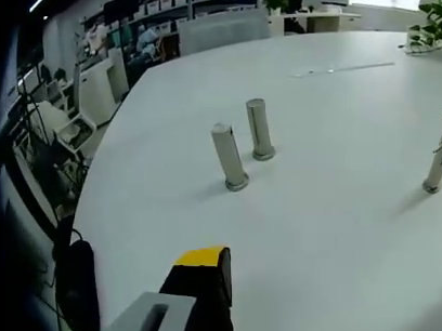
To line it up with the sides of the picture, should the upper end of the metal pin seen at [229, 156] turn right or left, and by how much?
Turn it 18 degrees right.
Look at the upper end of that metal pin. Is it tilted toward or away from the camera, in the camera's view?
Toward the camera.
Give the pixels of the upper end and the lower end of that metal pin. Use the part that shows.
[219, 123] and [240, 189]
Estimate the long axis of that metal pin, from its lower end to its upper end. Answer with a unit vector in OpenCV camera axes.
(-0.30, -0.76, -0.58)
